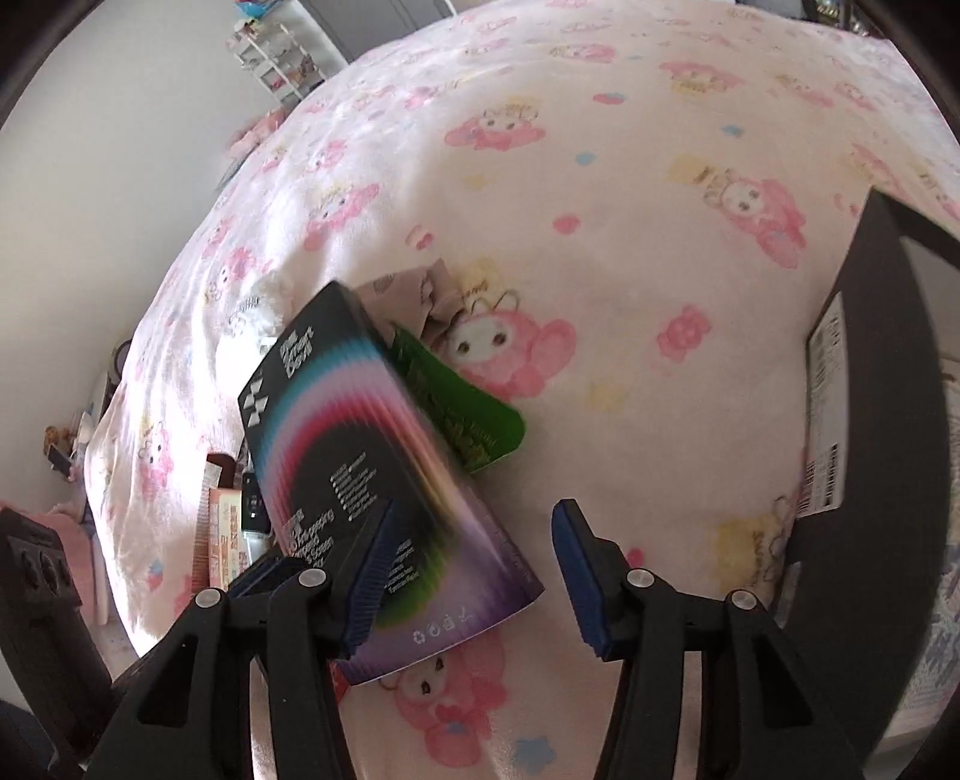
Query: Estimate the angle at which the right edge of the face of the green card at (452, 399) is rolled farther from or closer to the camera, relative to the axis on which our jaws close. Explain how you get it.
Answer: Normal (right, down, forward): [-0.34, -0.20, -0.92]
Line between the fingertips: [1.00, 0.00, 0.02]
Result: Closer by 21°.
